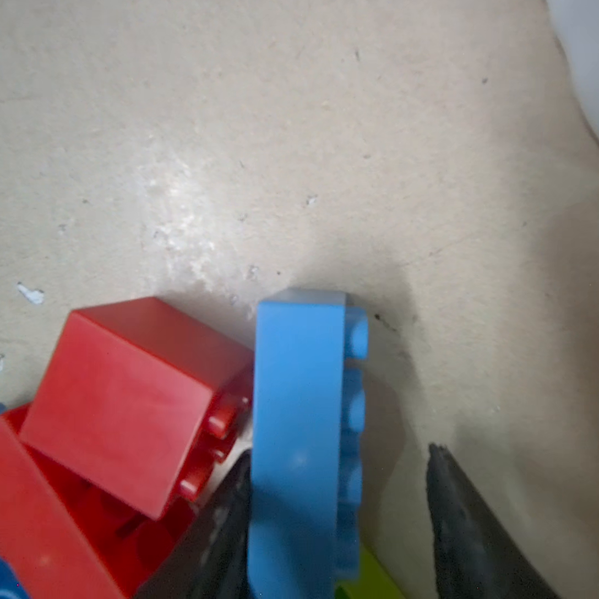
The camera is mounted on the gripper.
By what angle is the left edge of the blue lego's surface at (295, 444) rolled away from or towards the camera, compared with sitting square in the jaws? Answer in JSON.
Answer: {"direction": "away", "degrees": 4}
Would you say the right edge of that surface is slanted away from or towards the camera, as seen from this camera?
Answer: Towards
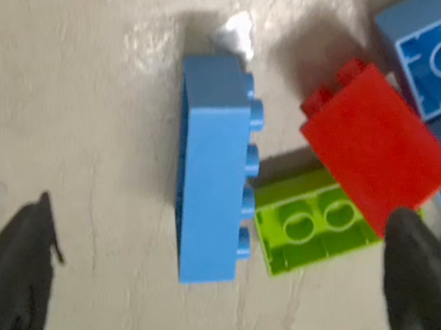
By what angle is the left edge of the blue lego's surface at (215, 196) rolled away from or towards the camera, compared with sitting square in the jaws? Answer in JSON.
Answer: {"direction": "towards", "degrees": 5}
